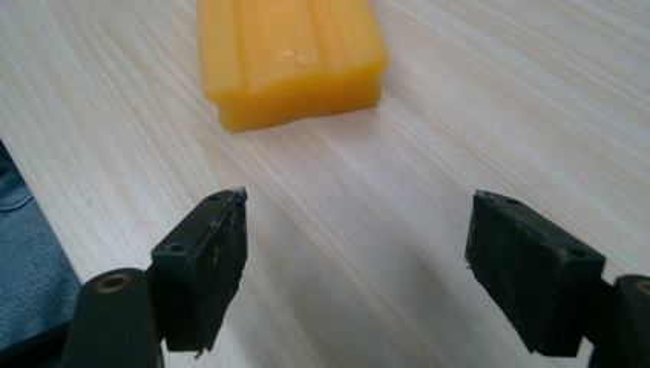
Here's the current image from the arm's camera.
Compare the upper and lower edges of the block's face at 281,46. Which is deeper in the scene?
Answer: Upper.
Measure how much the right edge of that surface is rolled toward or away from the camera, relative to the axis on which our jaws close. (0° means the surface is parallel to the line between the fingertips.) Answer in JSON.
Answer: {"direction": "toward", "degrees": 2}
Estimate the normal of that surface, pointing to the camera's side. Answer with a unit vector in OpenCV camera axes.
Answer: (-0.02, -0.35, -0.94)
